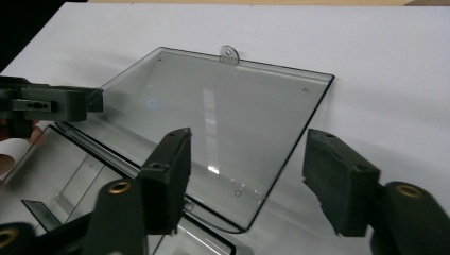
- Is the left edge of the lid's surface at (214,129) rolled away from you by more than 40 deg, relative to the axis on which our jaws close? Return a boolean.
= false
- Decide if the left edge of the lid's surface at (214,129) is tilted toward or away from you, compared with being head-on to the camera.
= away from me
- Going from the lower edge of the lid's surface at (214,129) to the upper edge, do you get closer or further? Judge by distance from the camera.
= further
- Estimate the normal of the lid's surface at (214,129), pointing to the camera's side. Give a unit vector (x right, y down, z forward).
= x=-0.35, y=-0.46, z=-0.82
